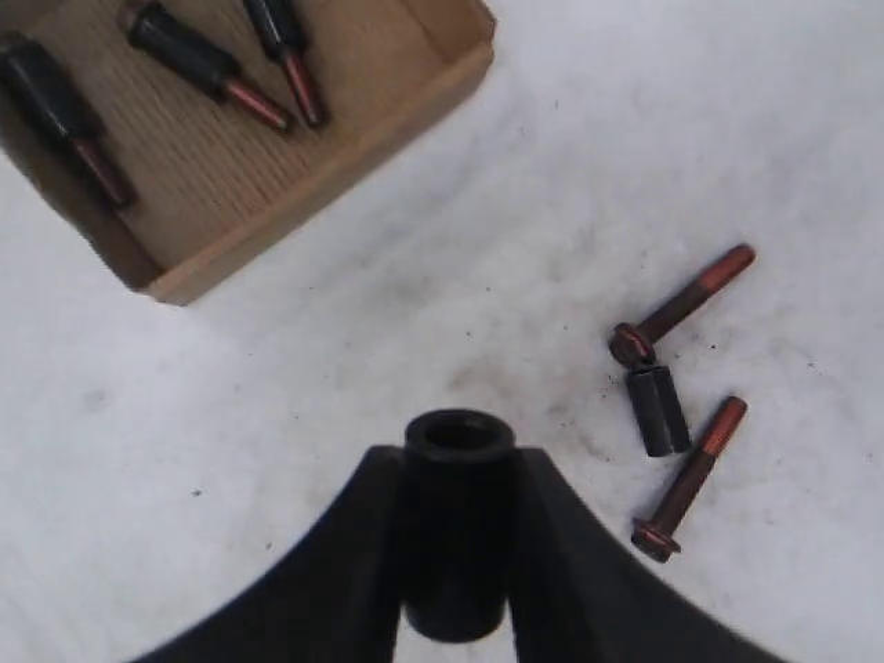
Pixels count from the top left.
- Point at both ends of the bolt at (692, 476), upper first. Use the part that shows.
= (739, 399) and (646, 554)
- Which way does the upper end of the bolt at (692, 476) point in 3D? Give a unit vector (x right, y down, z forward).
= x=0.58, y=-0.80, z=0.16
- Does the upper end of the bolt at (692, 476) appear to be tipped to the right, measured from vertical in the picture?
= yes
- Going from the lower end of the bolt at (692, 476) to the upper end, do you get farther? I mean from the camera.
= yes
